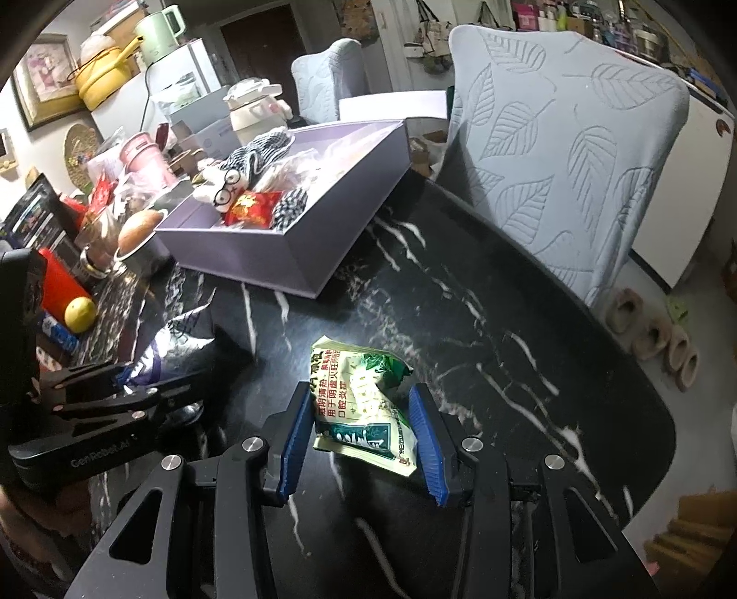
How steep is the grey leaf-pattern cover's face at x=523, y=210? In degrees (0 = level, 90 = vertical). 63°
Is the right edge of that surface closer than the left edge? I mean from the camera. Yes
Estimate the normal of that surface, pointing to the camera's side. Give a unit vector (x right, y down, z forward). (-0.85, 0.14, -0.50)
